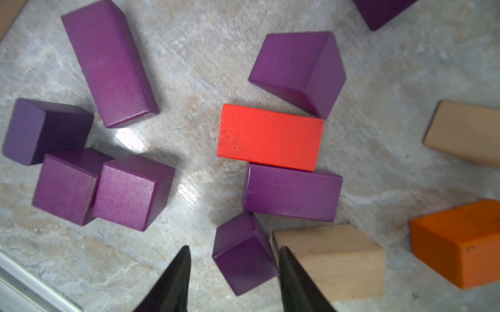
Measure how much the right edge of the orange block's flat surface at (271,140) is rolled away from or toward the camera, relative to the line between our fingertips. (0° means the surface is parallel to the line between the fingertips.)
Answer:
0°
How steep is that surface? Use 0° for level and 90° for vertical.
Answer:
3°
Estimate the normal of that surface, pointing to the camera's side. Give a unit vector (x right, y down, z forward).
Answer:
(0.06, 0.20, -0.98)
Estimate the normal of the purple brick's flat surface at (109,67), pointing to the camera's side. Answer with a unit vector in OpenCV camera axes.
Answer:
(0.07, 0.15, -0.99)
